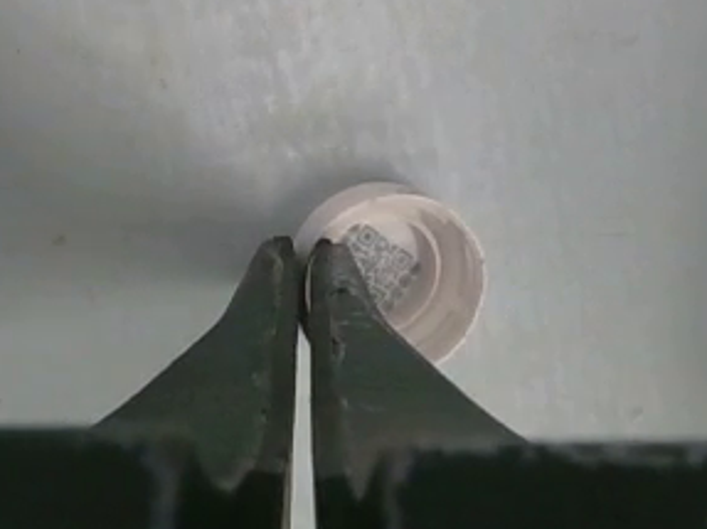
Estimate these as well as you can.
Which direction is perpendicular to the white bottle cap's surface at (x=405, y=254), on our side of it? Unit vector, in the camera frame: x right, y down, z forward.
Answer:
(0.32, 0.38, -0.87)
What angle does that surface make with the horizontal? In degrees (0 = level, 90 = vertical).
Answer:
5°
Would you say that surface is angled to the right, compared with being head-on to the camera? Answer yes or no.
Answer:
yes
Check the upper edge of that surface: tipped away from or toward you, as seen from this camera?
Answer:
toward me
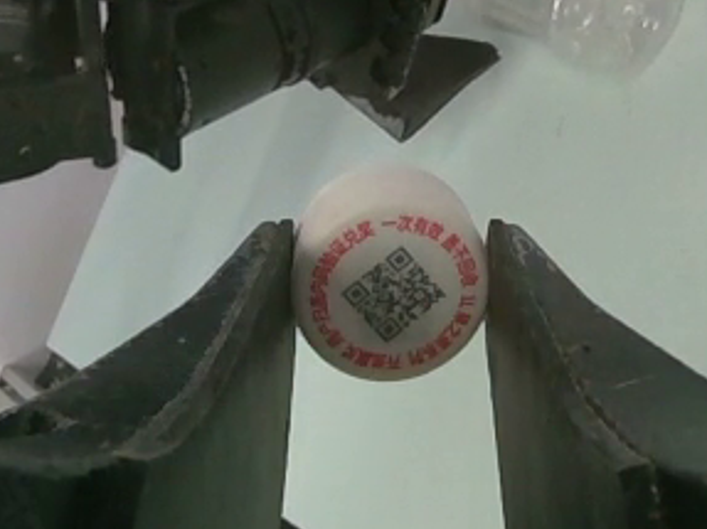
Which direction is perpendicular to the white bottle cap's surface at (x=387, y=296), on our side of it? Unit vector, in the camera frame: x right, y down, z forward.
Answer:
(0.02, 0.35, -0.94)
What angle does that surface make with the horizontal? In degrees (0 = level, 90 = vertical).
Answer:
62°
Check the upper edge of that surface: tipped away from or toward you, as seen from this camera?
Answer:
toward me
